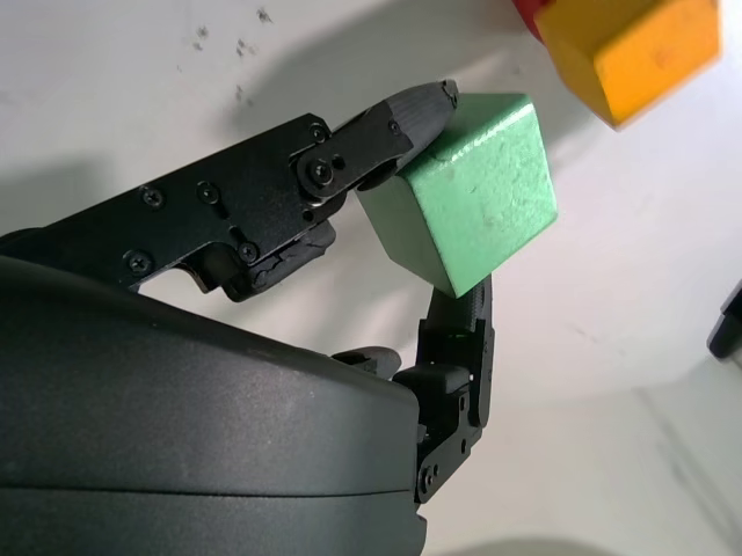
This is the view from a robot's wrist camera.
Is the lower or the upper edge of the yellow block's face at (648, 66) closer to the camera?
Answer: The upper edge.
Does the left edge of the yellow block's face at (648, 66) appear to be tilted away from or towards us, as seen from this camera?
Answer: Towards us.
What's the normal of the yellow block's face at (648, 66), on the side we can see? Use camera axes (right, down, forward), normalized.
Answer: x=0.20, y=0.72, z=-0.67
